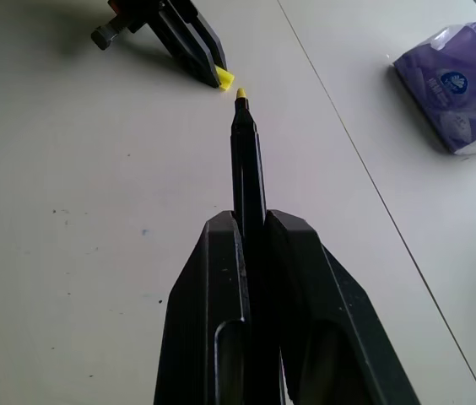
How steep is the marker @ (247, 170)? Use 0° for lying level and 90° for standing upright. 7 deg
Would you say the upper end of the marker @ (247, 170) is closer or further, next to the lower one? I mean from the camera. further
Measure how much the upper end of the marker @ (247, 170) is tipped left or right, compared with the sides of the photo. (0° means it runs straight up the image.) left by 4 deg
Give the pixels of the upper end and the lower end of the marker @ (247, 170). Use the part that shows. (241, 89) and (252, 248)
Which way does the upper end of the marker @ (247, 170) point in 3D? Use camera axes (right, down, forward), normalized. x=-0.04, y=-0.85, z=0.52
